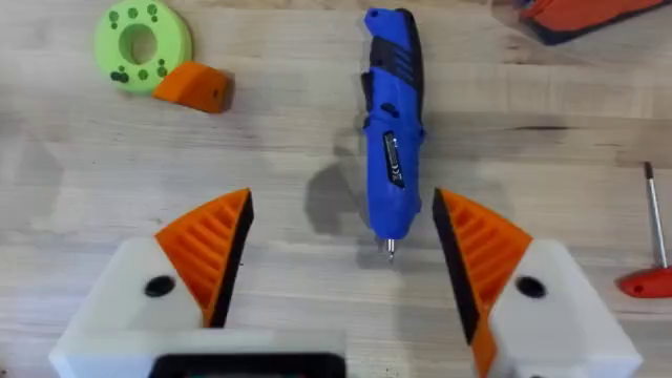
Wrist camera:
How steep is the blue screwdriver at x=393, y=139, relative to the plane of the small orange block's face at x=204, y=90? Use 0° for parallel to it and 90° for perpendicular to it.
13 deg
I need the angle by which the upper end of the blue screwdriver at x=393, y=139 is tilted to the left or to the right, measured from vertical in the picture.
right by 1 deg
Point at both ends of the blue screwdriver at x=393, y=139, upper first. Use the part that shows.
x=395, y=7 and x=391, y=261
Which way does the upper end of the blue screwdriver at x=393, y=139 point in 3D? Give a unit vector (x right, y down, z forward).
(0.01, -1.00, -0.06)
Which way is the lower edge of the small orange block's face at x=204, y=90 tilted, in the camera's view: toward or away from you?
away
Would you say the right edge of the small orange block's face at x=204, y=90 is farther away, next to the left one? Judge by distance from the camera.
yes
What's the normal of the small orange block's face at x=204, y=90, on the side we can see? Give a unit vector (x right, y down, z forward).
(0.96, 0.24, -0.11)
